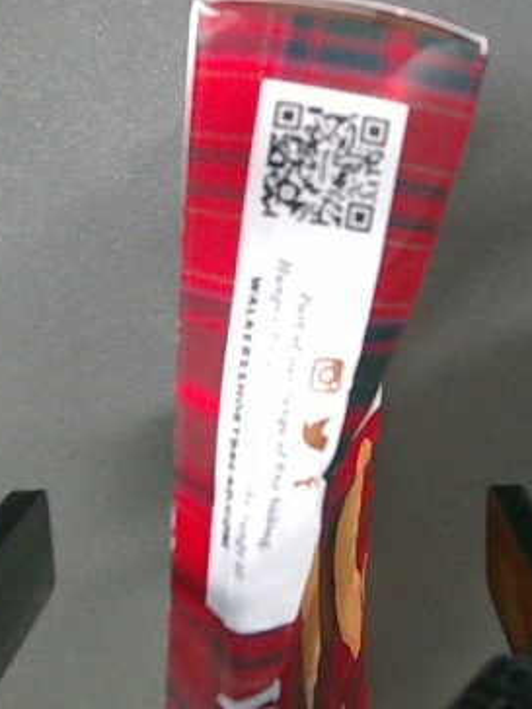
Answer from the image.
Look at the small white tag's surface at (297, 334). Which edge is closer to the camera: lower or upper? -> upper
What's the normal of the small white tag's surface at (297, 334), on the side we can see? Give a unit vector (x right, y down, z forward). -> (-0.05, 0.33, -0.94)
